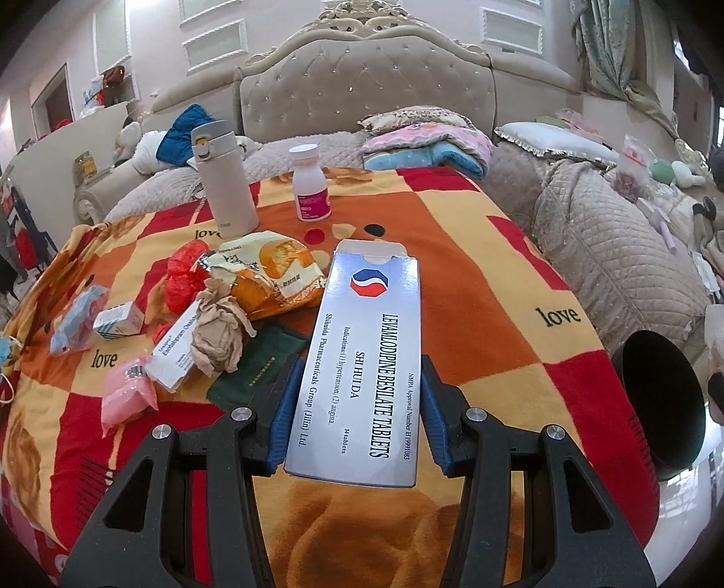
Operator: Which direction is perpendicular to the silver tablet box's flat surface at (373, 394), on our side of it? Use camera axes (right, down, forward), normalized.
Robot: x=0.04, y=-0.63, z=-0.78
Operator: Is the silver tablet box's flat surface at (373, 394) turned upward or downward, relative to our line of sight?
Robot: up
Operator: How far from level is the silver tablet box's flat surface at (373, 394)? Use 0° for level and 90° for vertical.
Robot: 9 degrees
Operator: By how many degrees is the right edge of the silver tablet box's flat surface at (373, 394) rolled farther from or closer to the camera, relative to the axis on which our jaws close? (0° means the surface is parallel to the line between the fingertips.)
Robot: farther by 1 degree
